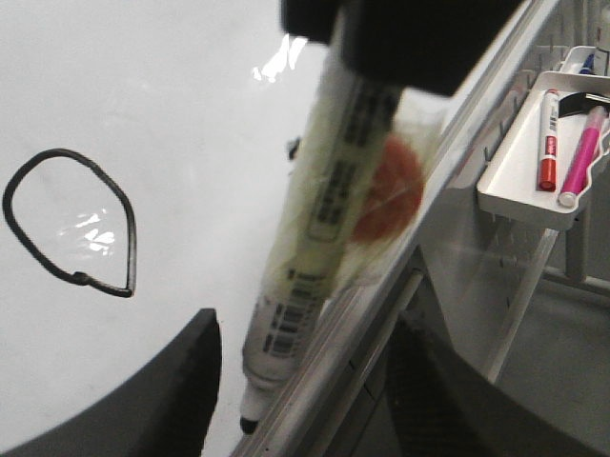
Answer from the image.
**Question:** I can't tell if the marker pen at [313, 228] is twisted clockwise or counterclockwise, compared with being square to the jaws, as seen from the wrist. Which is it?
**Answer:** clockwise

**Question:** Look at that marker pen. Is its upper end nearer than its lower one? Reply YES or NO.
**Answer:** YES

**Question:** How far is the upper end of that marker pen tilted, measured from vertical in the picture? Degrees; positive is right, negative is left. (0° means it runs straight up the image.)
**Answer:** 18

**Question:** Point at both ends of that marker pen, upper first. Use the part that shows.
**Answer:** [376, 31] and [248, 433]

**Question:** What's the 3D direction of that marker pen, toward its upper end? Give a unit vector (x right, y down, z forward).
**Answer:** (0.24, -0.79, -0.57)

